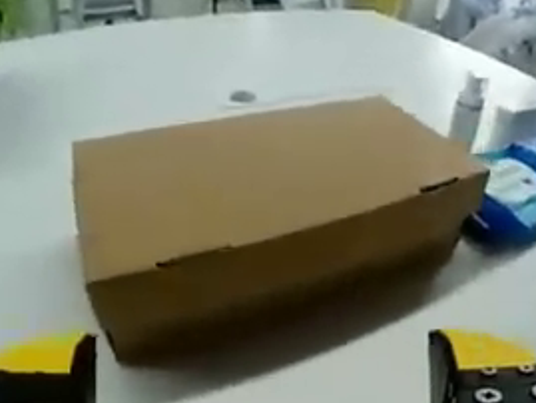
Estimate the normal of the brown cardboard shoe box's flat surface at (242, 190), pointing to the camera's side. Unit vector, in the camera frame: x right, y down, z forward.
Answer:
(0.04, -0.78, -0.62)
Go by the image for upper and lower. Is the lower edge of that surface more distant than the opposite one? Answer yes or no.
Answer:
no
